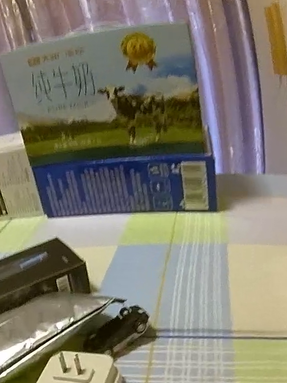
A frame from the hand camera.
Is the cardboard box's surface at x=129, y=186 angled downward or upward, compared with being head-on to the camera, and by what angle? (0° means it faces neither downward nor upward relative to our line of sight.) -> Down by 20 degrees
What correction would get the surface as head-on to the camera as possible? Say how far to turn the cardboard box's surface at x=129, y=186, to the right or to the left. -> Turn it right by 10 degrees
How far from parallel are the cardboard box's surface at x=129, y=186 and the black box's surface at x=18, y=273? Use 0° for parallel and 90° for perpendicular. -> 88 degrees
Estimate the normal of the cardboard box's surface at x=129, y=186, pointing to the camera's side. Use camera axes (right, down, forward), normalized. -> x=-0.13, y=0.34, z=-0.93
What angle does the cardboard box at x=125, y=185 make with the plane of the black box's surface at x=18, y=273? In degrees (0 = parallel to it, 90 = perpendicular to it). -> 1 degree
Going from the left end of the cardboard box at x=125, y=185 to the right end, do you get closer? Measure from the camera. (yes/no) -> Yes
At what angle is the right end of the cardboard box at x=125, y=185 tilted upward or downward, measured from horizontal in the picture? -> Up by 3 degrees
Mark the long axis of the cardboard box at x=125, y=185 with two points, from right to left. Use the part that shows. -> x=216, y=182 and x=36, y=193
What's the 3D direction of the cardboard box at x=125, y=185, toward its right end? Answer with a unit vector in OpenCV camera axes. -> x=0.99, y=-0.06, z=-0.16
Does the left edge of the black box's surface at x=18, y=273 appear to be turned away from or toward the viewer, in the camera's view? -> Away
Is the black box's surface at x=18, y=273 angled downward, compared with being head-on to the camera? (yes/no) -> No
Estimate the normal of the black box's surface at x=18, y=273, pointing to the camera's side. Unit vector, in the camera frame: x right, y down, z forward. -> x=-0.10, y=-0.92, z=-0.37
